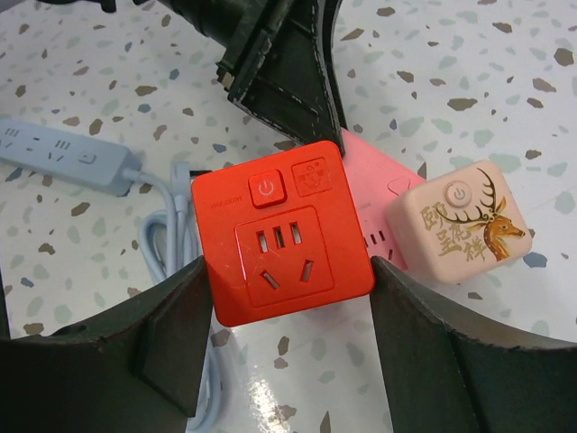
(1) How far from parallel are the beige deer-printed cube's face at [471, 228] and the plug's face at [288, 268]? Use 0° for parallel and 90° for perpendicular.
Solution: 2 degrees
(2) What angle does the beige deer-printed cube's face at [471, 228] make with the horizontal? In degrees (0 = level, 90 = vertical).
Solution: 14 degrees
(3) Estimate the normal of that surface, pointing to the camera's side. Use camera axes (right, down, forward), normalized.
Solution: x=-0.08, y=-0.18, z=-0.98
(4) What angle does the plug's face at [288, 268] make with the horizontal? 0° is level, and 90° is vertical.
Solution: 14 degrees
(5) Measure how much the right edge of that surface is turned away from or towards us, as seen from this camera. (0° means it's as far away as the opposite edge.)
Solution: towards by 5 degrees
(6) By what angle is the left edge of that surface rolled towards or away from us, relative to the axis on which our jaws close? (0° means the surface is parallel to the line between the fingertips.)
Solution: away by 4 degrees
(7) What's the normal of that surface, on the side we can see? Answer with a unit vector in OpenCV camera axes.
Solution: x=-0.10, y=-0.16, z=-0.98
